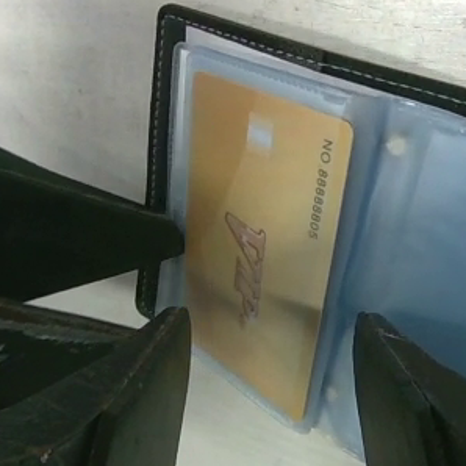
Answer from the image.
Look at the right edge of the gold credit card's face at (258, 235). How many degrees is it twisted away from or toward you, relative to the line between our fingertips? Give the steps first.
Normal (right, down, forward): (-0.71, 0.25, -0.66)
Line between the fingertips: (1.00, 0.00, -0.08)
Result: 41° toward me

